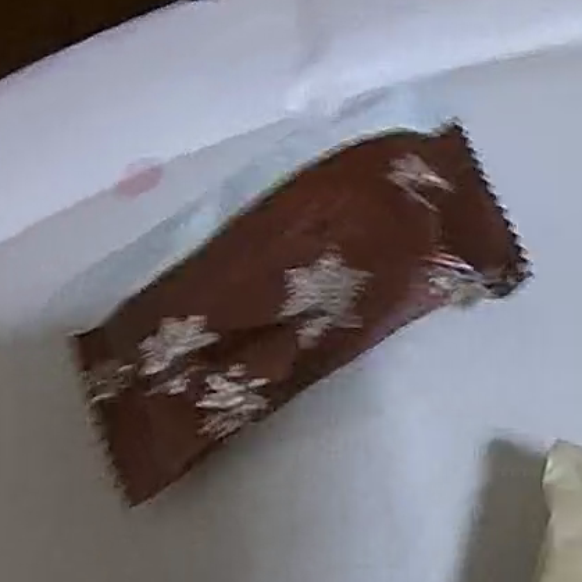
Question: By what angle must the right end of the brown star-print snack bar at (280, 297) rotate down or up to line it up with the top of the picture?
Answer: Turn it 34° down.

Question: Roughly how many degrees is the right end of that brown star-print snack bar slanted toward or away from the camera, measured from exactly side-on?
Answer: 5° toward.

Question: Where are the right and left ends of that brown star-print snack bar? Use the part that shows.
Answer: (488, 170) and (86, 443)

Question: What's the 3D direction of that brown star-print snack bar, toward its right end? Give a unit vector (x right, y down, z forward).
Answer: [0.84, -0.54, -0.06]

